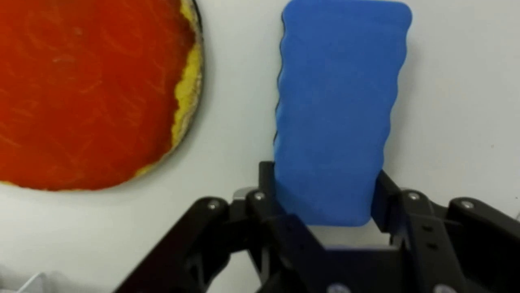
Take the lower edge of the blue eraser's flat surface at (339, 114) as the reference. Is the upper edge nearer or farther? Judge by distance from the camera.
nearer
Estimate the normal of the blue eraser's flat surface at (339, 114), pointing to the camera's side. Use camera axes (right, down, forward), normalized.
x=-0.05, y=0.31, z=-0.95
